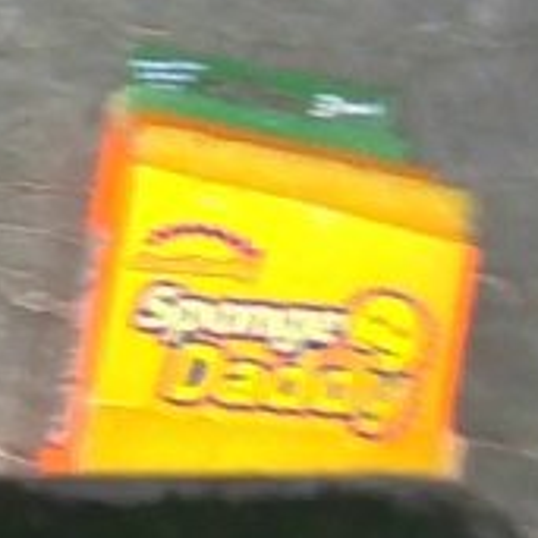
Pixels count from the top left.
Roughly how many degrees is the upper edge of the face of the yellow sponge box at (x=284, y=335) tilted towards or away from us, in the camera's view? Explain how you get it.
Normal (right, down, forward): (0.29, -0.08, -0.95)
Result: away from us by 2 deg
